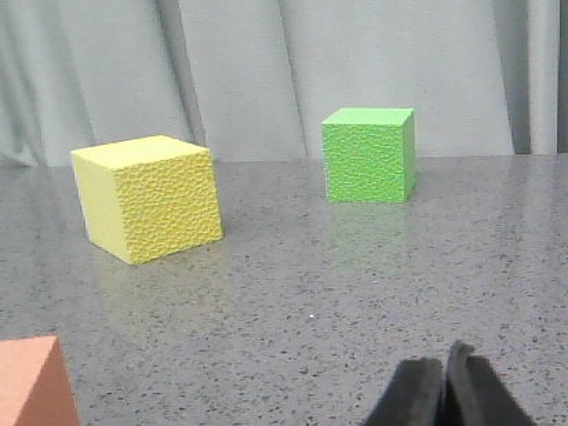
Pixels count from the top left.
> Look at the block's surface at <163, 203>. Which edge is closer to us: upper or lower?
The upper edge.
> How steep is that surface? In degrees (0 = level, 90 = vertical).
89°.
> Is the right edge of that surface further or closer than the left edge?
Further.
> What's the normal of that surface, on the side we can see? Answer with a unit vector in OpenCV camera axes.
x=0.56, y=0.23, z=-0.80
